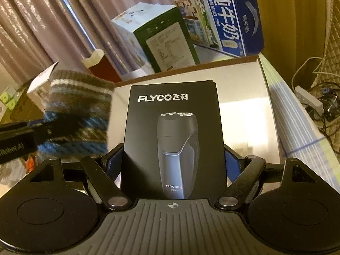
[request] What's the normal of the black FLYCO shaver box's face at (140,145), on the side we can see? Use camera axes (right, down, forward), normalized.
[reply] x=-0.12, y=-0.40, z=-0.91
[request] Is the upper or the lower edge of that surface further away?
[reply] Upper
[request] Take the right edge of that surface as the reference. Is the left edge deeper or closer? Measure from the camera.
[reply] Deeper
